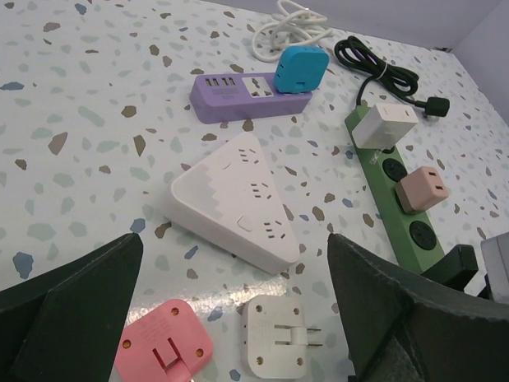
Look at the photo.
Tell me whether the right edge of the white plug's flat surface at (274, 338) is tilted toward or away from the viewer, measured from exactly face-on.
Away.
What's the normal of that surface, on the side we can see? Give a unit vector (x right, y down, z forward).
[0.36, -0.47, -0.80]
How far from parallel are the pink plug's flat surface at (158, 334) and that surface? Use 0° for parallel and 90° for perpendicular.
0°.
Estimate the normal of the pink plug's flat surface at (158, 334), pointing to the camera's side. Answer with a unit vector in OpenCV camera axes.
[0.37, -0.48, -0.80]
